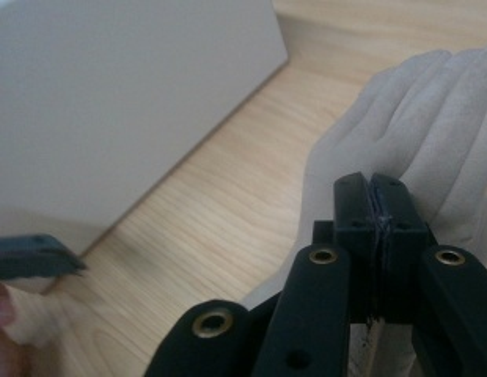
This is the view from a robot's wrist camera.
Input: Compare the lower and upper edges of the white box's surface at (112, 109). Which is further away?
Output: The lower edge
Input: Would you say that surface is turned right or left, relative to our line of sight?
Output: Right
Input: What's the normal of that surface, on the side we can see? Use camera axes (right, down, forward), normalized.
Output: [0.67, 0.40, -0.63]
